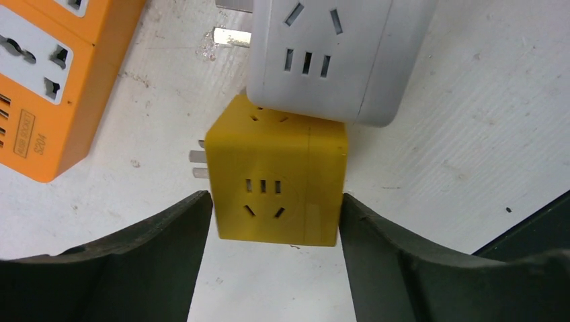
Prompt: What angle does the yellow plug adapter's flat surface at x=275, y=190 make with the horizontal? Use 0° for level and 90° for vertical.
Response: 2 deg

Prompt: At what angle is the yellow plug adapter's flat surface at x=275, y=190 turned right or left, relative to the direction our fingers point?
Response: 4 deg left

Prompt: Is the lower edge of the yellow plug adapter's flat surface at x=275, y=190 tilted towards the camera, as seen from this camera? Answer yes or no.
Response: no

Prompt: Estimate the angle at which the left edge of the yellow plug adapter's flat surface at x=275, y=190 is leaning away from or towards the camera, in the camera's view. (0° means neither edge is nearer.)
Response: 7 deg away

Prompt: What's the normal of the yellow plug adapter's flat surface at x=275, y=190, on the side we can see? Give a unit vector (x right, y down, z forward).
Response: (-0.07, 0.50, -0.86)

